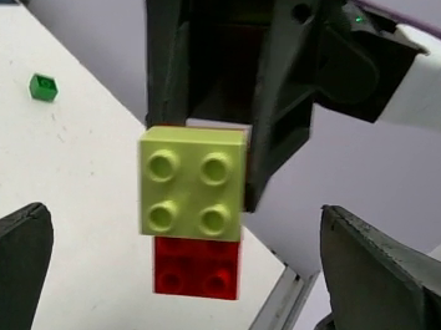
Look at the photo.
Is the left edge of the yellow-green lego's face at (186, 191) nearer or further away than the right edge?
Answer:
Further away.
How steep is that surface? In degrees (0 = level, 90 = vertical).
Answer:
77 deg.
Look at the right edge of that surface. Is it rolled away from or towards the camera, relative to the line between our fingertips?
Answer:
Towards.
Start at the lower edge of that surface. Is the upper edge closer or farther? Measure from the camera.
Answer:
Closer.
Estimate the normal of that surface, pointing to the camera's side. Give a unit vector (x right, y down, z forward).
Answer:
[-0.11, 0.23, -0.97]
